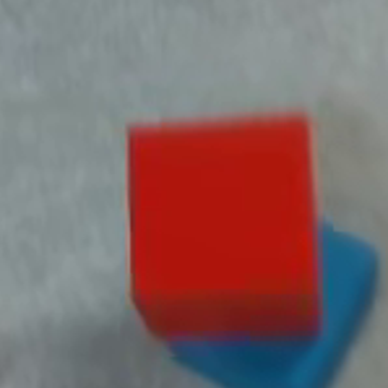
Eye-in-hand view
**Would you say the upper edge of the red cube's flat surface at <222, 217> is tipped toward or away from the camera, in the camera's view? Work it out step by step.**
Normal (right, down, forward): x=-0.10, y=-0.31, z=-0.94
Result: Away from the camera

